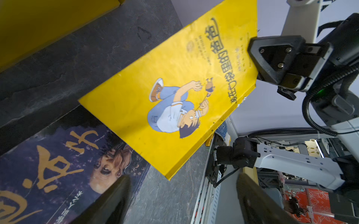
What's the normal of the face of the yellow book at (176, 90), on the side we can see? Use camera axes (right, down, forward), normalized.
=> x=0.48, y=0.37, z=-0.80
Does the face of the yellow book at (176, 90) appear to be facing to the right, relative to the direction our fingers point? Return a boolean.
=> true
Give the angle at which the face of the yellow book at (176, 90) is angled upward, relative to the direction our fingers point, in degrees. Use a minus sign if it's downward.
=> 2
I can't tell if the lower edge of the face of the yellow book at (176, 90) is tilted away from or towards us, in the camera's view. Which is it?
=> away
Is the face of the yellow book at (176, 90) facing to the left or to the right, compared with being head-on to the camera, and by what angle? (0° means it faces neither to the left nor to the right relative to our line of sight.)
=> right by 28°
